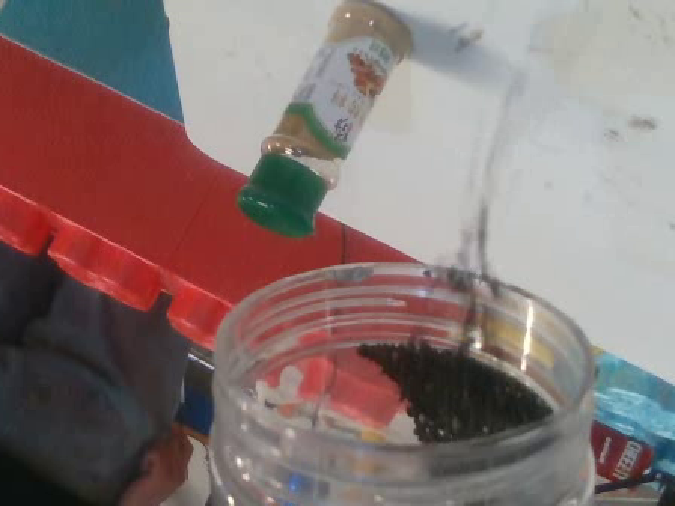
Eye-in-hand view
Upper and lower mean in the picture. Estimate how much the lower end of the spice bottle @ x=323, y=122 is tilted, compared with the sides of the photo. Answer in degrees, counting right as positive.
-27
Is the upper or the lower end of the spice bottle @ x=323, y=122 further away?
The upper end
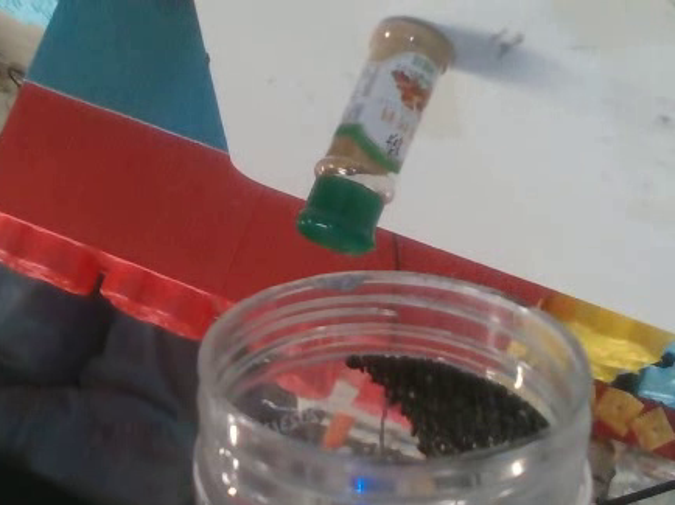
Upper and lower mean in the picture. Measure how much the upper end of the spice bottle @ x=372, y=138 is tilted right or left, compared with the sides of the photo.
21 degrees right
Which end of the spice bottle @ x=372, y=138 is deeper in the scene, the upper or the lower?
The upper end
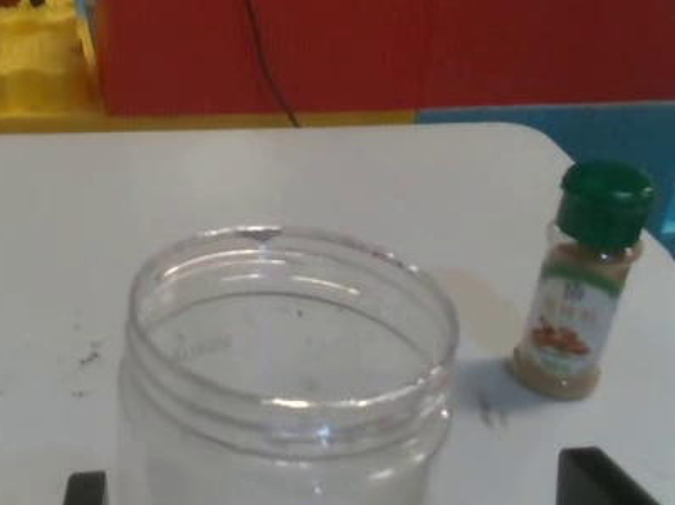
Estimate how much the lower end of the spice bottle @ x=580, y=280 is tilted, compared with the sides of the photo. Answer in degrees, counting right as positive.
-15
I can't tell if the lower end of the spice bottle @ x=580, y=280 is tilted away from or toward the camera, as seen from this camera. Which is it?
Away from the camera
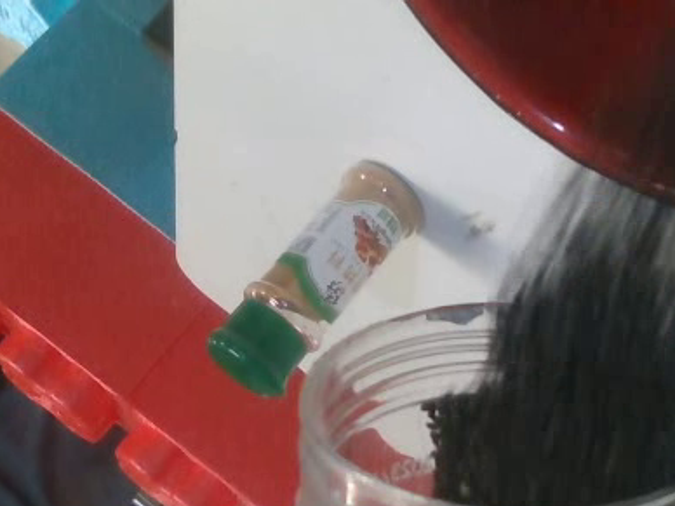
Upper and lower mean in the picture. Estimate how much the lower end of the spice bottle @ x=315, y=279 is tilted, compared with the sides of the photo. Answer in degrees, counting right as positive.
-40
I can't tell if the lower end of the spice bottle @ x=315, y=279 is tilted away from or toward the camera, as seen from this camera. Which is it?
Toward the camera
